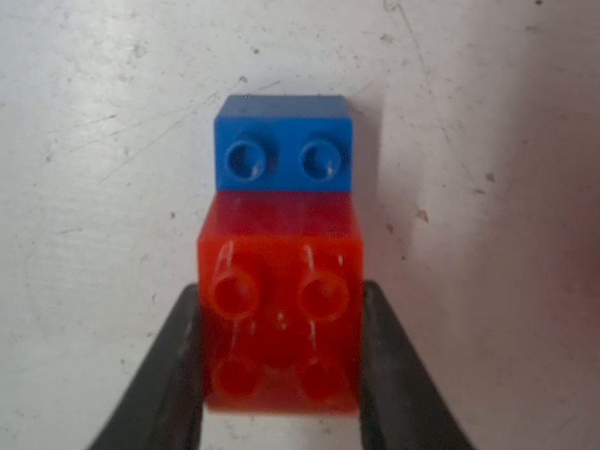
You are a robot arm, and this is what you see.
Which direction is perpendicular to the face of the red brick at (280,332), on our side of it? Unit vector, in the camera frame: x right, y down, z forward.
(0.04, 0.36, -0.93)

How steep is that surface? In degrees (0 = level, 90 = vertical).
9 deg.

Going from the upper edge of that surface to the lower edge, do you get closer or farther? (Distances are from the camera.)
Farther.

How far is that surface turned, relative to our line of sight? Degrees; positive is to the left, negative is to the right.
0

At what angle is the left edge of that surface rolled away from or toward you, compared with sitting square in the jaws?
1 deg toward me.

